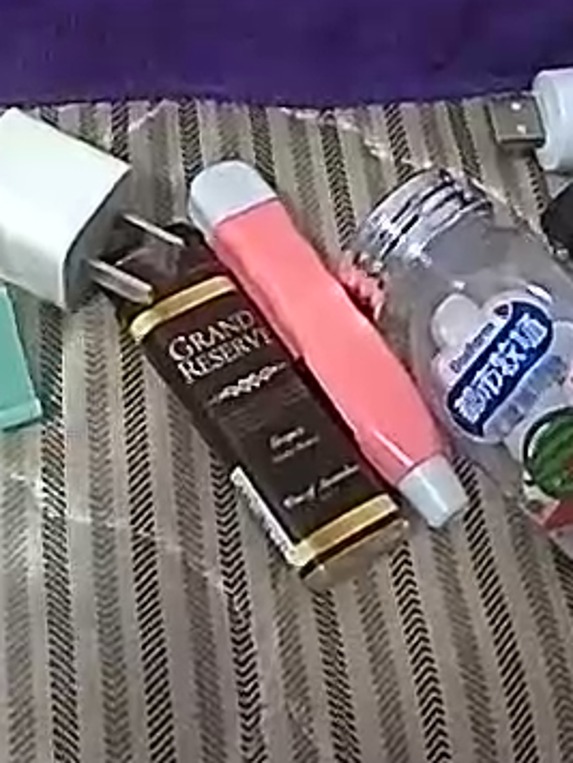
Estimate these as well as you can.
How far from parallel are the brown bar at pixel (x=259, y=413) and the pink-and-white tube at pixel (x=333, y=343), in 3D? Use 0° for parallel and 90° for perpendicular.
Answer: 3°
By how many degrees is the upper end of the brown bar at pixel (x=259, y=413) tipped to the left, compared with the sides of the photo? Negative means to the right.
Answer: 36
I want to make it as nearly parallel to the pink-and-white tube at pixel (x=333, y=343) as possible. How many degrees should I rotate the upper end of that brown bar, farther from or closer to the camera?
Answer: turn it 1° closer to the camera
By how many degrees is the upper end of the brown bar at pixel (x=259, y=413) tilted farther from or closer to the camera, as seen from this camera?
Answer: 19° farther
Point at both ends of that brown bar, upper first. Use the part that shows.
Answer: (x=157, y=273) and (x=362, y=552)
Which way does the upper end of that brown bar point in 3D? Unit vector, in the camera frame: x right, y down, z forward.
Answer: (-0.57, -0.76, 0.32)
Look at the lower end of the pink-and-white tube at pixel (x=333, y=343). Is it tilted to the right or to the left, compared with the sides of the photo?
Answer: right
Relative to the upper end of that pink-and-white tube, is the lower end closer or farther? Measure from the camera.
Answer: closer
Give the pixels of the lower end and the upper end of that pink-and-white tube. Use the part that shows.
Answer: (x=456, y=519) and (x=209, y=166)
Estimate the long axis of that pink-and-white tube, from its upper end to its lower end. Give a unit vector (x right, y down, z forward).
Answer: (0.53, 0.79, -0.31)
